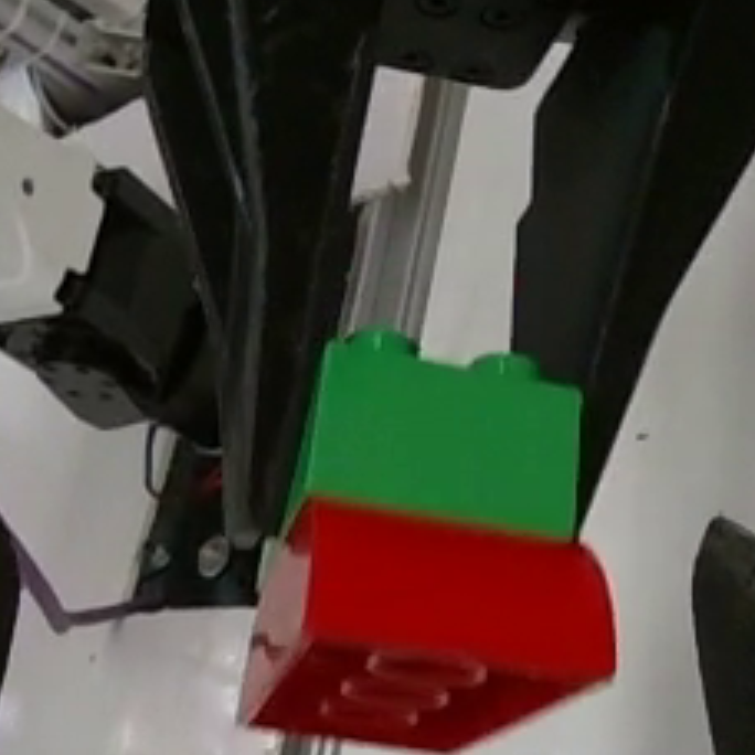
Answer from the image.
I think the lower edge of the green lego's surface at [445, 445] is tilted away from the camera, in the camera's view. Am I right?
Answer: no
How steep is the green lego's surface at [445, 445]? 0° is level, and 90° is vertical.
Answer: 55 deg
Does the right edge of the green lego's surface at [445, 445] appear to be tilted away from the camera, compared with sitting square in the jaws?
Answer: yes
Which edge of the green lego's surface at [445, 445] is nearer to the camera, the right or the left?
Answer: the left edge
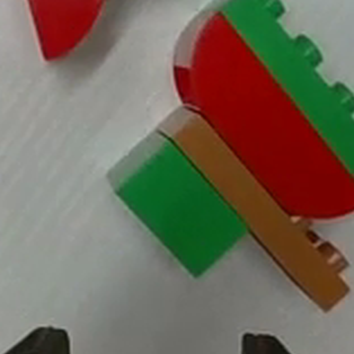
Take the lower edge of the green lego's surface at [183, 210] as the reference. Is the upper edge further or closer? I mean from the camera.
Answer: closer
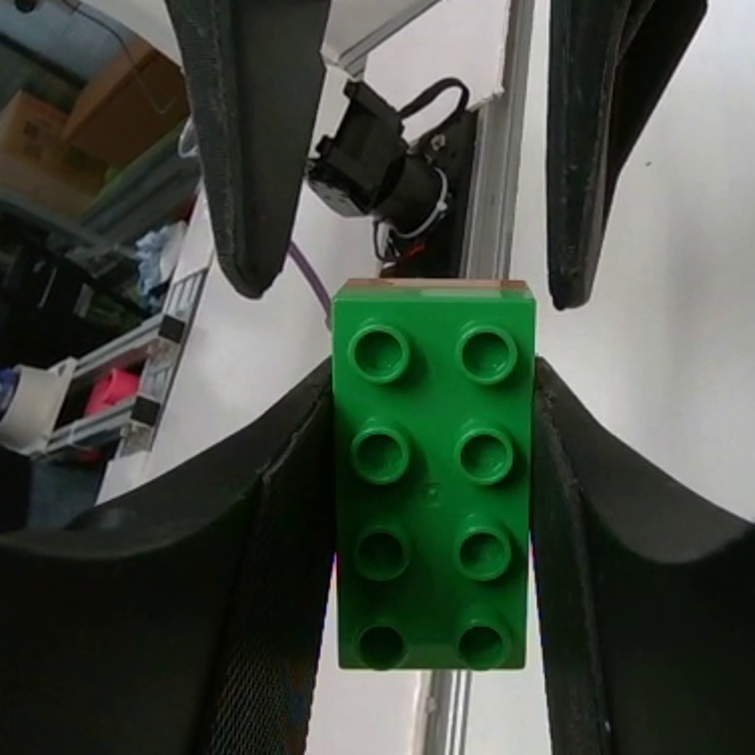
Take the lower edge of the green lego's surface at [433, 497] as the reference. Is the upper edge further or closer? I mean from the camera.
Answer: closer
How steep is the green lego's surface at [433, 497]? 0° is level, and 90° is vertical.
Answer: 57 deg
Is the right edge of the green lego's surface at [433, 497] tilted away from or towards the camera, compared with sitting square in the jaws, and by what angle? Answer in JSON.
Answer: {"direction": "none", "degrees": 0}
